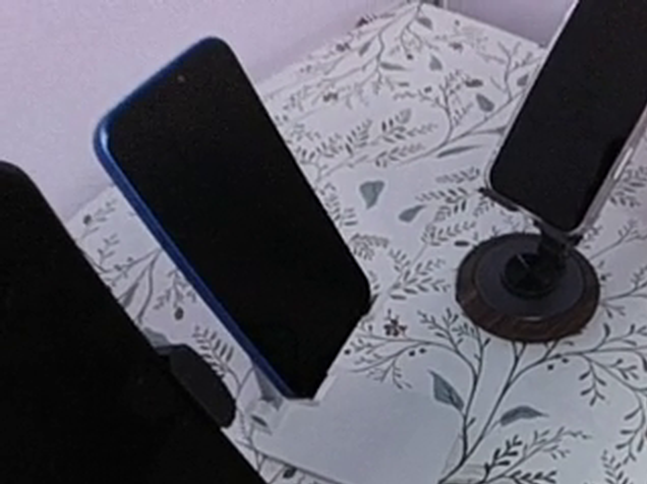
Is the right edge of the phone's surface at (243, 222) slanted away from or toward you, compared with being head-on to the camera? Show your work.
Normal (right, down, forward): (0.71, -0.09, -0.69)
Result: Away from me.
